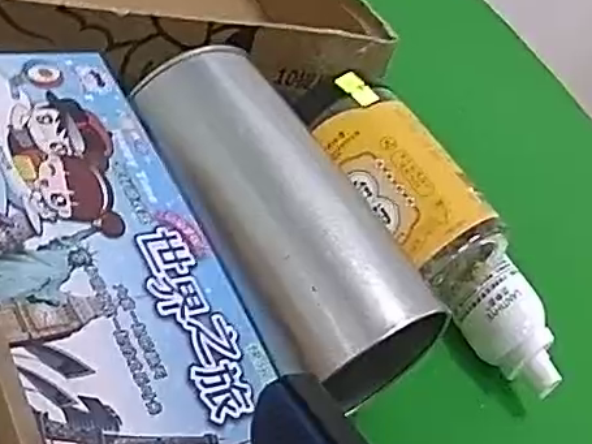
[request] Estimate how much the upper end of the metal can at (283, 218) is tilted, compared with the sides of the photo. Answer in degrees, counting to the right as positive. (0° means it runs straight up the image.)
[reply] -34
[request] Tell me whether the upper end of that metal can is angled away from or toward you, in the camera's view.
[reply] Away from me.
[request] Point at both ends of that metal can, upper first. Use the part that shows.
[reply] (168, 59) and (389, 382)
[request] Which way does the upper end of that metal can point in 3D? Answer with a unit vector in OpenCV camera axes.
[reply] x=-0.55, y=-0.75, z=0.37
